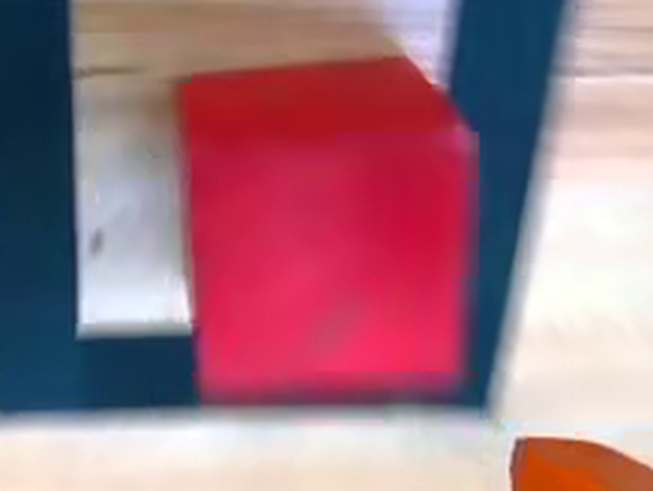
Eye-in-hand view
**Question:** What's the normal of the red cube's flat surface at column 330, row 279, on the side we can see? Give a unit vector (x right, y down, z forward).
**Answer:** x=0.15, y=0.39, z=-0.91

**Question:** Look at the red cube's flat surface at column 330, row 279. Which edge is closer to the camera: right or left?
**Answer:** The left edge

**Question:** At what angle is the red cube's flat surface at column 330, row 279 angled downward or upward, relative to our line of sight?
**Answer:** Downward by 25°

